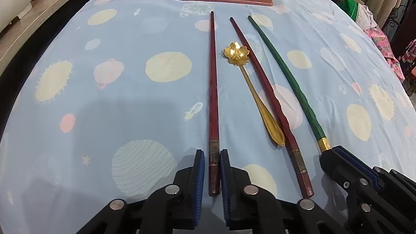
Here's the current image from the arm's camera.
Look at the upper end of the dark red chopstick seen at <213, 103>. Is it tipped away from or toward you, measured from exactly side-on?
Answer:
Away
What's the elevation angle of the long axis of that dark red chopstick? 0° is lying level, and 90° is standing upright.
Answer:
0°
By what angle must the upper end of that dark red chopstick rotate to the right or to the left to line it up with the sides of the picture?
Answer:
0°
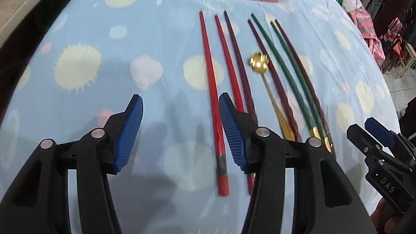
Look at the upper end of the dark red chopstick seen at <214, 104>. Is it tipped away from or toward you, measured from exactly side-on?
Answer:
Away
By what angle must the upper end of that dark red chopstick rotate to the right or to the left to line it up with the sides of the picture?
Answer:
Turn it right by 7°
